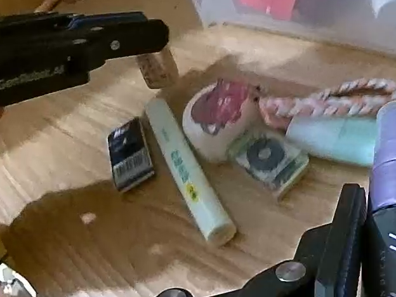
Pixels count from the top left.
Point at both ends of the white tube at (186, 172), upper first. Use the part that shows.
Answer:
(153, 99) and (225, 243)
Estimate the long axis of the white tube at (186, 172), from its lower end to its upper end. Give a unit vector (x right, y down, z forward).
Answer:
x=-0.34, y=-0.60, z=0.72
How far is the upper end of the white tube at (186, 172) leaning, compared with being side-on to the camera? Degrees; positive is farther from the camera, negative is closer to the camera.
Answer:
46
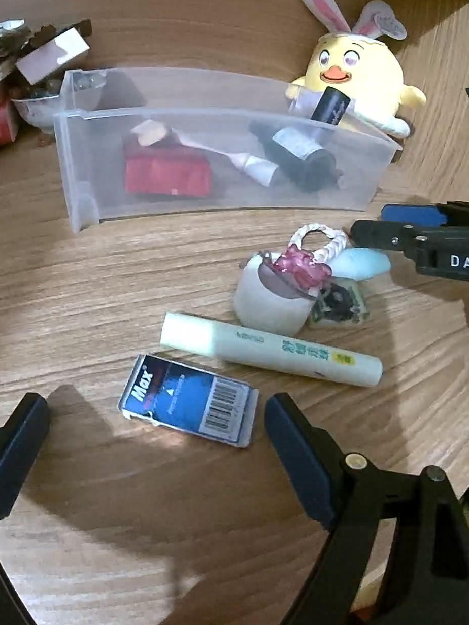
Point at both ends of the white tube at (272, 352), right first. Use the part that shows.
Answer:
(381, 374) and (162, 328)
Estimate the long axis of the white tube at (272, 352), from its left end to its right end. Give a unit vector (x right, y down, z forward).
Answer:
x=0.97, y=0.21, z=0.11
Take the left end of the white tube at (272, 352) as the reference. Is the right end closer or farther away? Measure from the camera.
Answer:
Farther away.
